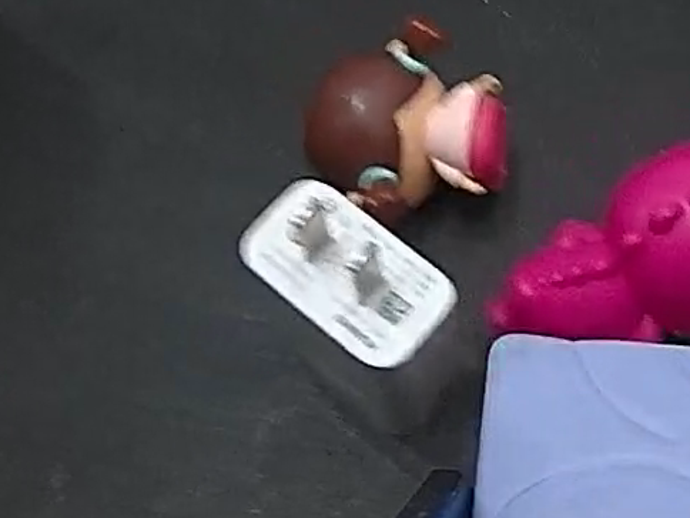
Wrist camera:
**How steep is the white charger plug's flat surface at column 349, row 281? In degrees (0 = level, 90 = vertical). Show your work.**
Normal (right, down, forward): x=-0.13, y=-0.40, z=-0.91
Up: x=-0.15, y=-0.43, z=-0.89
Result: 3°

